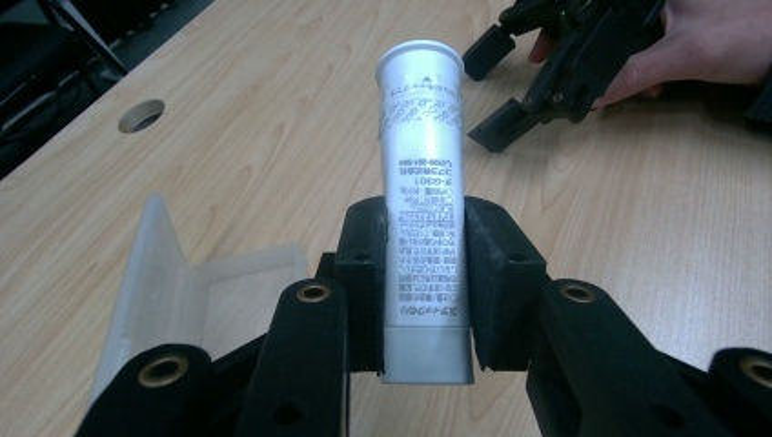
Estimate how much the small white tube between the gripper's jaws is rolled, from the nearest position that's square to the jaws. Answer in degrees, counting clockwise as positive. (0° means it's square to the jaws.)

1

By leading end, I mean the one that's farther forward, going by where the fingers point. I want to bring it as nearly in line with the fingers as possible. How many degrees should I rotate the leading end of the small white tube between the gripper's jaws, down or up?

turn it 55 degrees down

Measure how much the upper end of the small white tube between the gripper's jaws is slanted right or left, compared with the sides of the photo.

0 degrees

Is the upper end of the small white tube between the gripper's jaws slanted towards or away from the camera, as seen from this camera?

away

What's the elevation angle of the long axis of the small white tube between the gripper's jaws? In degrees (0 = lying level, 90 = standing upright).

18 degrees

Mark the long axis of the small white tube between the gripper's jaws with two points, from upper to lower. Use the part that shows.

[424, 40] and [426, 384]

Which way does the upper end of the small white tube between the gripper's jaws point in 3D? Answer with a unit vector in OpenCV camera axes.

(0.02, -0.96, 0.28)

